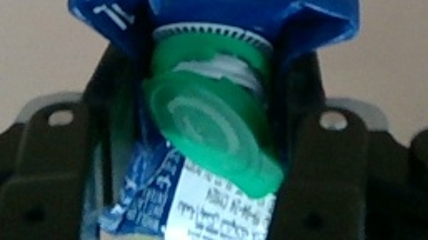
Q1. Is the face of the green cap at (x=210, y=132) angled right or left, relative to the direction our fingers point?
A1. Left.

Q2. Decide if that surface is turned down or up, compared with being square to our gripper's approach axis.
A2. Down.

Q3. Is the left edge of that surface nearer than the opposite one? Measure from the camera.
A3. No.

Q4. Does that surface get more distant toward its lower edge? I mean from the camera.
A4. Yes.

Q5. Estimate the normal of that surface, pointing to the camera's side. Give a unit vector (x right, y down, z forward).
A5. x=-0.38, y=0.66, z=-0.64

